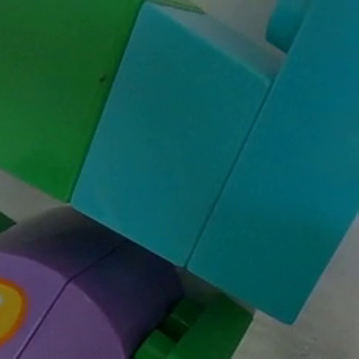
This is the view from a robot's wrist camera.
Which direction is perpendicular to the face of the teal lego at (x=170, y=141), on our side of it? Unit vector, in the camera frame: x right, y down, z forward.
x=-0.31, y=0.17, z=-0.93
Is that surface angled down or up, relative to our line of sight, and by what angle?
7° down
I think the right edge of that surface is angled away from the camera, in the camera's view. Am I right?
no
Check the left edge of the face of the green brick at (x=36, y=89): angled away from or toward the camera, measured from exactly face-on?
away
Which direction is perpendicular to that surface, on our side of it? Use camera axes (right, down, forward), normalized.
x=-0.31, y=0.17, z=-0.94
